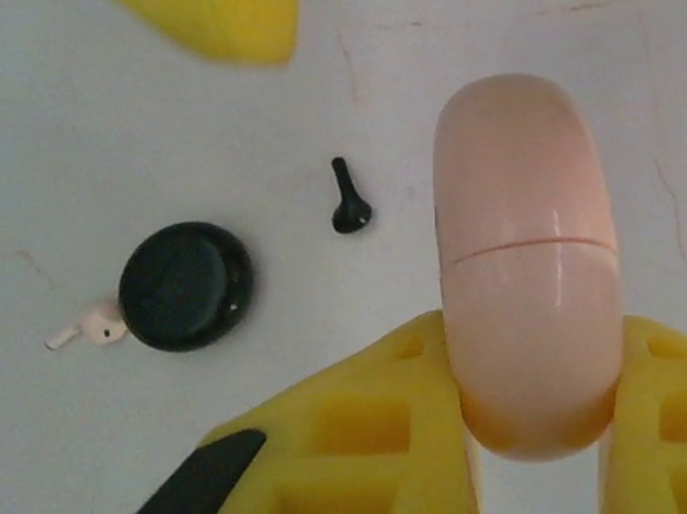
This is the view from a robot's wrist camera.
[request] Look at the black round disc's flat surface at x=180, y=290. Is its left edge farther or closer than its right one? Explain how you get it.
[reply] Normal (right, down, forward): [-0.26, -0.06, -0.96]
Result: Farther.
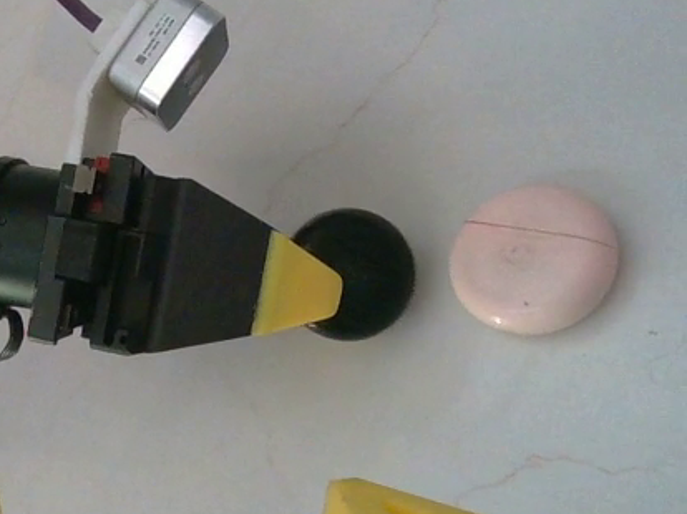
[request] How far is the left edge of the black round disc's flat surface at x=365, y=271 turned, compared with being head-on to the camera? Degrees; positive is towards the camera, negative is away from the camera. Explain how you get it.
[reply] Normal (right, down, forward): [-0.16, -0.17, -0.97]
Result: -8
